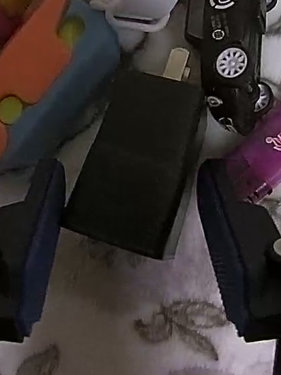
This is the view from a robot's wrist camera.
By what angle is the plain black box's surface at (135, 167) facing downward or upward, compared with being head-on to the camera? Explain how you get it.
Normal (right, down, forward): [-0.12, -0.18, -0.98]
Result: Up by 13 degrees.
